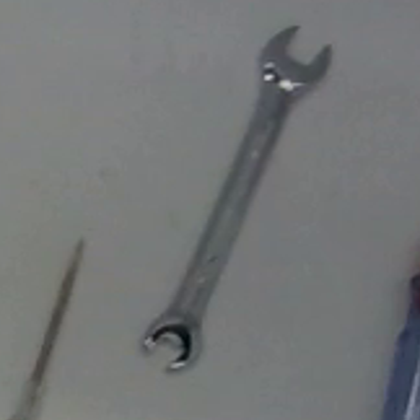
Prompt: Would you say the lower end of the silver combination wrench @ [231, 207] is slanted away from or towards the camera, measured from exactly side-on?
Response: towards

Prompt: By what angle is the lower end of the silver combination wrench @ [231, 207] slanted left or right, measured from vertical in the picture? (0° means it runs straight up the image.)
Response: 23° left

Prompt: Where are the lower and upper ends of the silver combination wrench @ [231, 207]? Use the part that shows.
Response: [161, 367] and [308, 29]

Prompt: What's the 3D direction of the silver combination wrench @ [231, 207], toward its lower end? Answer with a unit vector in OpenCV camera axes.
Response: (-0.32, 0.87, -0.38)

